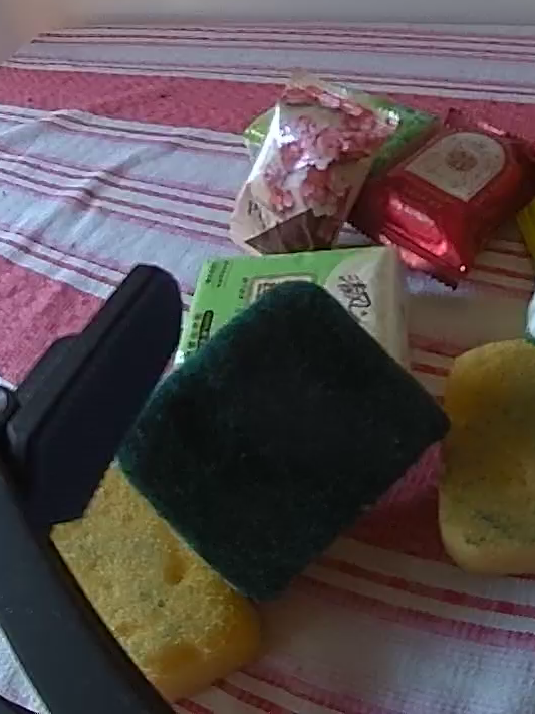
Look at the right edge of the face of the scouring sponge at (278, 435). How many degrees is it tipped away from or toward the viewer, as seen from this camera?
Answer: 5° toward the viewer
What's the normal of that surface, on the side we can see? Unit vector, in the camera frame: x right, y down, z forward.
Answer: [-0.10, -0.03, -0.99]
